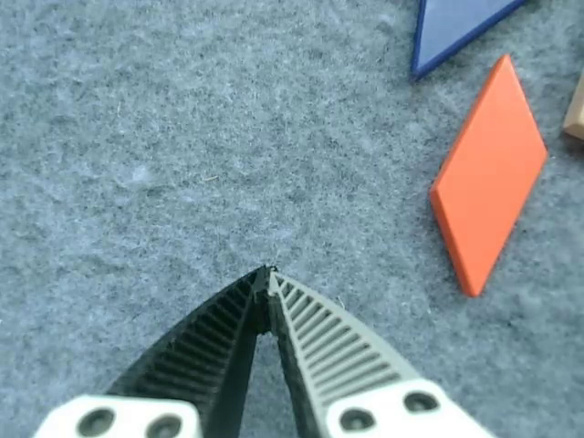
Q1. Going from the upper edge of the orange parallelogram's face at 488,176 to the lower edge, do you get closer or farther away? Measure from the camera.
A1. closer

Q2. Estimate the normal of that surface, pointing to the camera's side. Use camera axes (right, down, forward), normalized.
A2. (-0.05, -0.08, -1.00)

